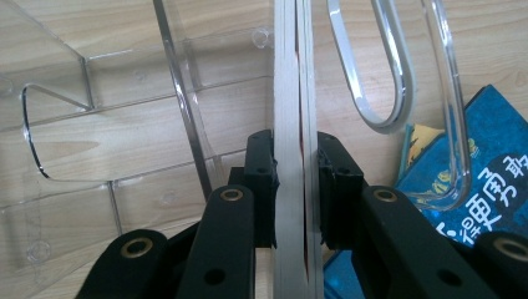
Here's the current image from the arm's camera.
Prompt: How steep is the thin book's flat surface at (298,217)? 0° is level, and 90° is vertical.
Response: 10°.

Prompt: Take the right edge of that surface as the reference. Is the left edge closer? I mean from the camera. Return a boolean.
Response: True

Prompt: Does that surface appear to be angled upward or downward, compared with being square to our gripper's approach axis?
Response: Up.

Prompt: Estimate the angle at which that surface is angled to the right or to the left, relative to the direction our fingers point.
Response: 9° right.

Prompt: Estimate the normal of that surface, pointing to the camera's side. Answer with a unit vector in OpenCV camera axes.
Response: (0.13, -0.24, -0.96)

